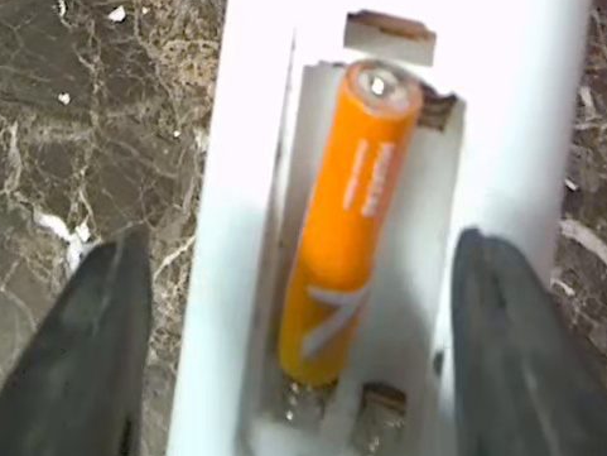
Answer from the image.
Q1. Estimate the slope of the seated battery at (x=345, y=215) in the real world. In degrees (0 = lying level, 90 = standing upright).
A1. 50°

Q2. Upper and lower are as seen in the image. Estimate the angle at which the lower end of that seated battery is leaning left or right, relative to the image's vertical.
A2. 16° left

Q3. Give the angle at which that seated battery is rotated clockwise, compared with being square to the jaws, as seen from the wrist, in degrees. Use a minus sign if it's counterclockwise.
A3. 14

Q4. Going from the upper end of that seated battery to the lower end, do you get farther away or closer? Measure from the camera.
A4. farther away

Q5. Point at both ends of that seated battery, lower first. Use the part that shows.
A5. (x=298, y=385) and (x=387, y=65)

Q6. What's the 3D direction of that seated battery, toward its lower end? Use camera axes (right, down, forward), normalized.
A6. x=-0.24, y=0.76, z=0.61

